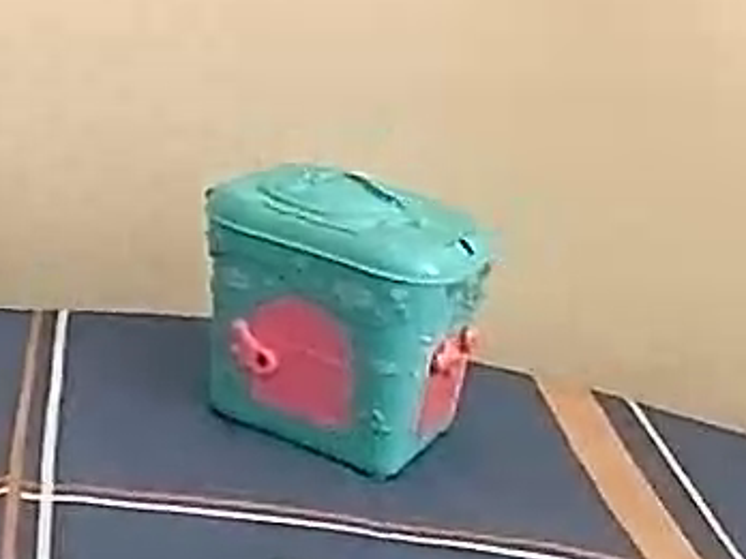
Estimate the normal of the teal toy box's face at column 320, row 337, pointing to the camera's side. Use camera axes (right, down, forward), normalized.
(-0.38, 0.28, -0.88)

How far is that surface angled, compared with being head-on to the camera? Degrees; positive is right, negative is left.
-26

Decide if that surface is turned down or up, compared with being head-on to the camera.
Down.

